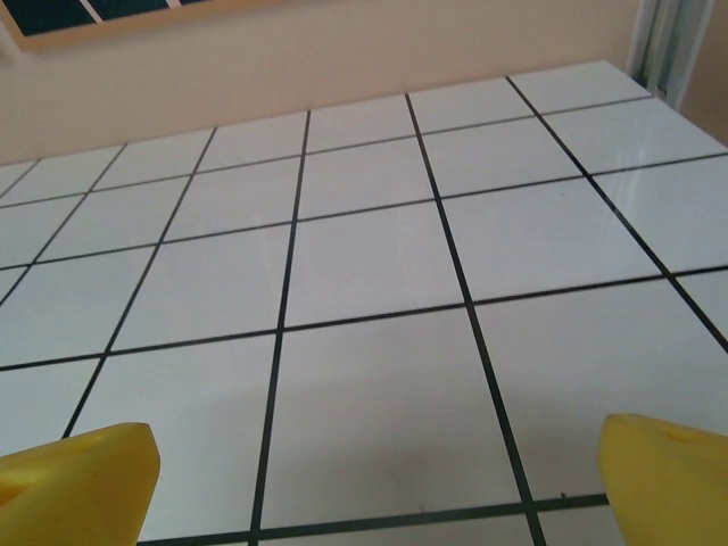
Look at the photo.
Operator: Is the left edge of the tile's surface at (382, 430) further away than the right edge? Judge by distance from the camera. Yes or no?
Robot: Yes
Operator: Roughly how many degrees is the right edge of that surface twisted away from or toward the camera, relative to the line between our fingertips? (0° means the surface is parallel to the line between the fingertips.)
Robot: Toward by 8°
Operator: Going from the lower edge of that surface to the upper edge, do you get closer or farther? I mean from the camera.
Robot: Farther
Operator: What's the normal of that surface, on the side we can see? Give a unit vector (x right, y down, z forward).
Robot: x=-0.16, y=-0.74, z=-0.66
